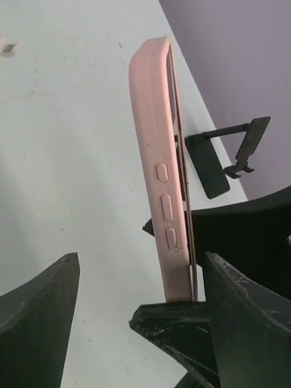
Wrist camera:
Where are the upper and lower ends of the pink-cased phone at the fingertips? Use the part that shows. (148, 39) and (181, 301)
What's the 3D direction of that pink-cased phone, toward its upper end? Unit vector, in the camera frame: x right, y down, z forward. [-0.14, -0.90, -0.40]
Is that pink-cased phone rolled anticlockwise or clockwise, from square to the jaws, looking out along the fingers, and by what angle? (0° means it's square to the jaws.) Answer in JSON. {"direction": "anticlockwise", "degrees": 9}
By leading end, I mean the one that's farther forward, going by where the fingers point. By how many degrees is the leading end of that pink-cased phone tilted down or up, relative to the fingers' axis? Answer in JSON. {"direction": "up", "degrees": 67}
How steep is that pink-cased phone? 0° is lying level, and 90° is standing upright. 27 deg.
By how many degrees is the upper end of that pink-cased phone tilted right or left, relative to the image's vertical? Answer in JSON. {"direction": "left", "degrees": 7}
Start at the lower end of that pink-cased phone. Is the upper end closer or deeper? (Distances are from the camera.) Closer.
